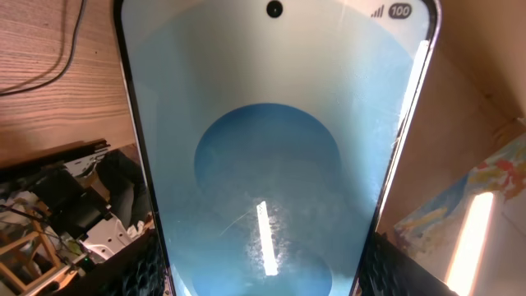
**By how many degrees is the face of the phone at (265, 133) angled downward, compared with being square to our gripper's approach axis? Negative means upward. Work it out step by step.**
Normal (right, down, forward): [-0.04, 0.45, -0.89]
Fingers: [0.00, -0.44, 0.90]
Result: 1

